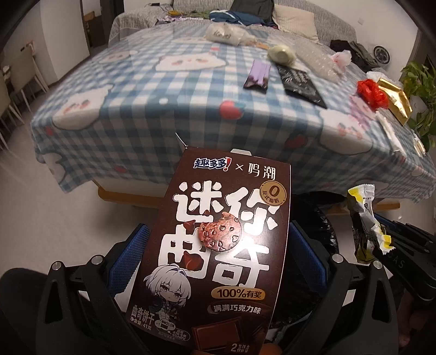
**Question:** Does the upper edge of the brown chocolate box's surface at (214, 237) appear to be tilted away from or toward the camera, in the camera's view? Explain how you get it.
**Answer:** Normal (right, down, forward): (-0.01, -0.53, -0.85)
Result: Away from the camera.

